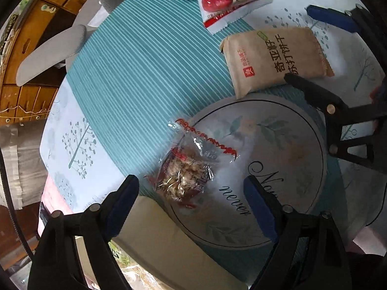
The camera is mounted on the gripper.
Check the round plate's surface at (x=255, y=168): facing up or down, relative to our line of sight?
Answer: down
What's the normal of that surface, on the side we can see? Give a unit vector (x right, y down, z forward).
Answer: [-0.16, 0.20, -0.97]
